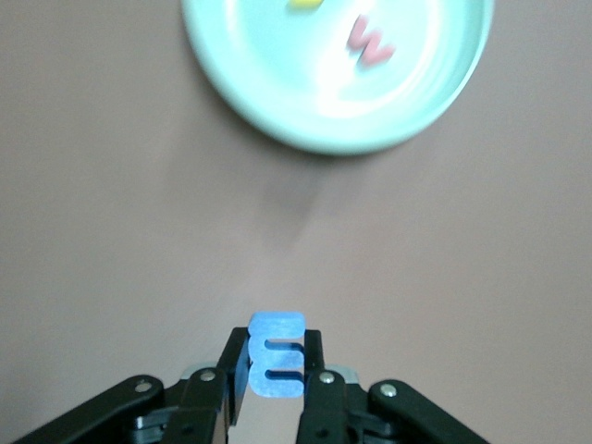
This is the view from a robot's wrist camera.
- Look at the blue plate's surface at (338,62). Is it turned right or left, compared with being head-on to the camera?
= right
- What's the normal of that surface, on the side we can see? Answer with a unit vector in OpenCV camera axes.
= x=0.12, y=0.04, z=-0.99
